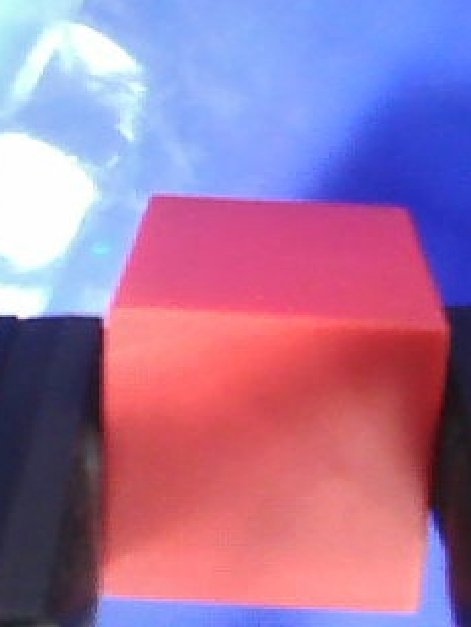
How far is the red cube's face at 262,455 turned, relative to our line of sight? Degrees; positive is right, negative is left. 0
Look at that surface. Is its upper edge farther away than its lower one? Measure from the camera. No
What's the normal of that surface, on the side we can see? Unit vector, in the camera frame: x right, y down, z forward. (-0.03, 0.47, -0.88)
